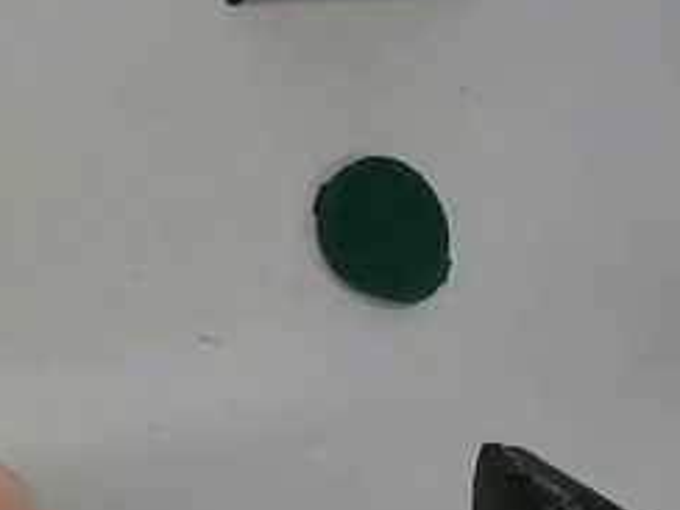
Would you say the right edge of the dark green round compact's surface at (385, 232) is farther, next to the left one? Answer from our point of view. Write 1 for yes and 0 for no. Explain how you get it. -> Normal (right, down, forward): (0.47, -0.20, -0.86)
Result: 1
